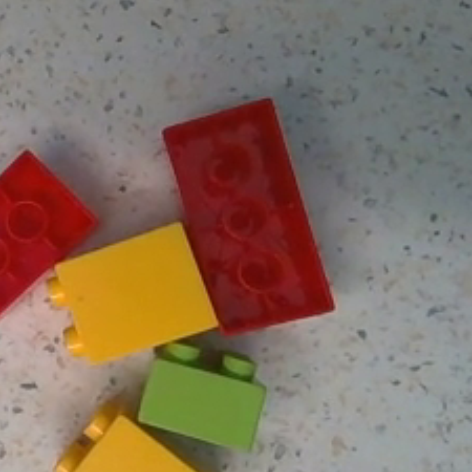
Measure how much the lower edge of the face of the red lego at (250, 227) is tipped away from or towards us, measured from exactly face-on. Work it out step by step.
Normal (right, down, forward): [0.03, -0.05, -1.00]
Result: towards by 3°

